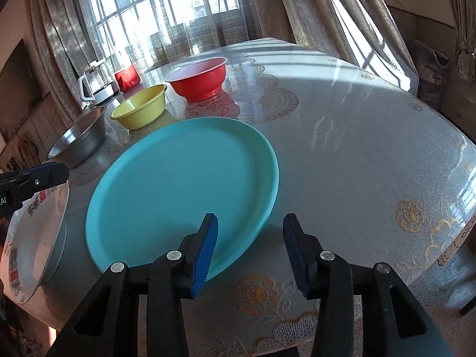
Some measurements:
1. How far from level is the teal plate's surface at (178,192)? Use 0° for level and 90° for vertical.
1°
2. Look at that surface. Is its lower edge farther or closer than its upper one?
Closer
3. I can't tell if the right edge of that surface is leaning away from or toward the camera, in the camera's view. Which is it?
Toward the camera
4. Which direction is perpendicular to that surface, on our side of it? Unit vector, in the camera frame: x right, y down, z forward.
[-0.22, -0.65, -0.72]
